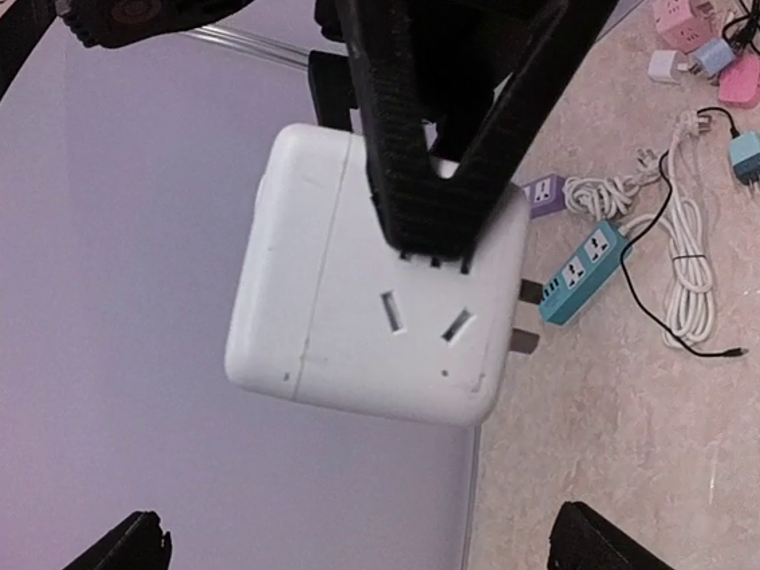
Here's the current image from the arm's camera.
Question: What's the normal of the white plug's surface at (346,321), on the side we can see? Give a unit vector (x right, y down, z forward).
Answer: (0.18, -0.03, -0.98)

